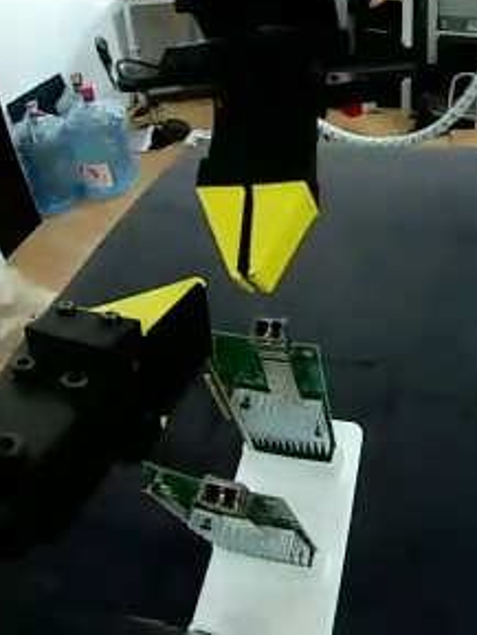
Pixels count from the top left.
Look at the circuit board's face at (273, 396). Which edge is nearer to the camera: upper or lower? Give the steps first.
Normal (right, down, forward): x=-0.30, y=0.74, z=-0.59
Result: upper
